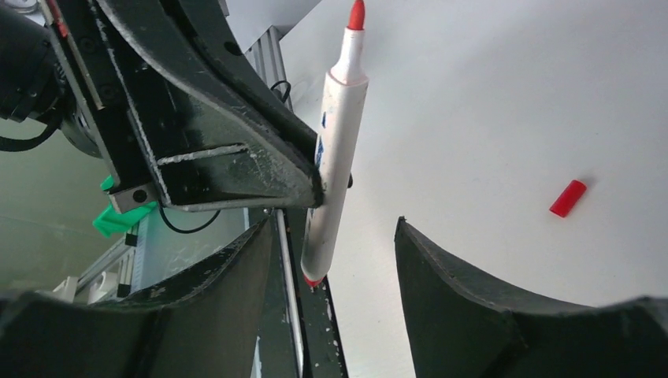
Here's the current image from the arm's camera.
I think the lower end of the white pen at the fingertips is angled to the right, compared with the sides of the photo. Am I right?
No.
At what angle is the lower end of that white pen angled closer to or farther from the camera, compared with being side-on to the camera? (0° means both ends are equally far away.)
Farther from the camera by 32°.
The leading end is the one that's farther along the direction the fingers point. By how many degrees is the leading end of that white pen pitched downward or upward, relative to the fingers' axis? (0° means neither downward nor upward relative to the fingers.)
Upward by 73°.
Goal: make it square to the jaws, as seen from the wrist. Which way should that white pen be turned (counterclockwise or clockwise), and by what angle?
Turn it counterclockwise by 8°.
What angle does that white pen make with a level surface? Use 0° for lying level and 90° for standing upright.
36°.
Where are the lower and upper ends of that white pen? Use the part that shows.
(313, 286) and (360, 0)
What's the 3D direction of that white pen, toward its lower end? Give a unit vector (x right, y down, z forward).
x=-0.14, y=0.82, z=0.55
